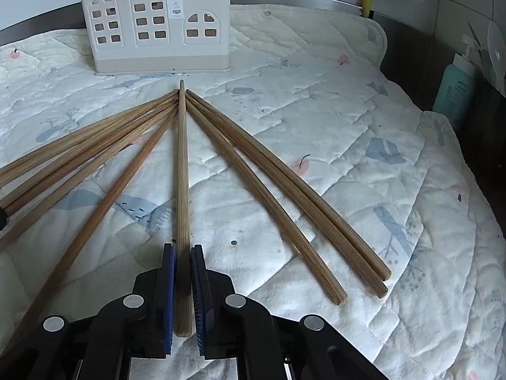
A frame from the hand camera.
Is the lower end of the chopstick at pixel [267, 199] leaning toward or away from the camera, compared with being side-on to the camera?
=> toward the camera
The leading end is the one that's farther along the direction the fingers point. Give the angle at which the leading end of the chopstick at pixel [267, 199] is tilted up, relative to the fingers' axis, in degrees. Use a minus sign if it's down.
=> 30
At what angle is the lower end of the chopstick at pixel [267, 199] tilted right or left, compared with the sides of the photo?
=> right by 38°
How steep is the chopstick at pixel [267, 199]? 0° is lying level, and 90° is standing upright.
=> 0°
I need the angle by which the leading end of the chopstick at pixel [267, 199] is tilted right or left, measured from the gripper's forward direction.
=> left by 23°
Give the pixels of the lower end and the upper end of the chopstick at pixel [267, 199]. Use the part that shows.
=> [341, 303] and [184, 101]
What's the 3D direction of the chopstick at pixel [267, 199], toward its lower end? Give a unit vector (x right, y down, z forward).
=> x=0.53, y=0.66, z=-0.53
